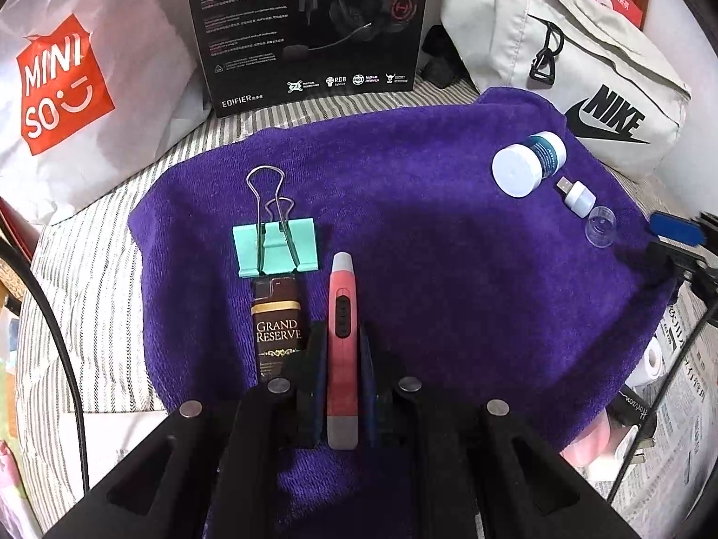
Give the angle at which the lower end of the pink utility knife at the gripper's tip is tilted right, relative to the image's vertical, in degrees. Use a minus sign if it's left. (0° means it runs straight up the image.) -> 1
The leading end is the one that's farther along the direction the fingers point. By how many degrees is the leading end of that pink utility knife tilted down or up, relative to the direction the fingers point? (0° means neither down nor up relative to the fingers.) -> 42 degrees up
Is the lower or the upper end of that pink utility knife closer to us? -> the lower end
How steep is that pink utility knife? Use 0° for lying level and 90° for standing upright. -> 2 degrees
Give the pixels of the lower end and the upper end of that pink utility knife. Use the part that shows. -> x=343, y=449 and x=341, y=252
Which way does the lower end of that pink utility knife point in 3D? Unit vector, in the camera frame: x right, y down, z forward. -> [0.04, 0.86, -0.51]
